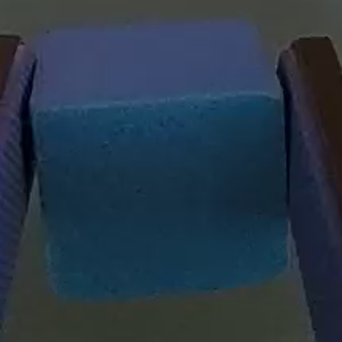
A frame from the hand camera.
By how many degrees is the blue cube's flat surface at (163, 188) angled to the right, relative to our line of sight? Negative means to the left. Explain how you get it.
Normal (right, down, forward): (0.08, 0.50, -0.86)
Result: 5
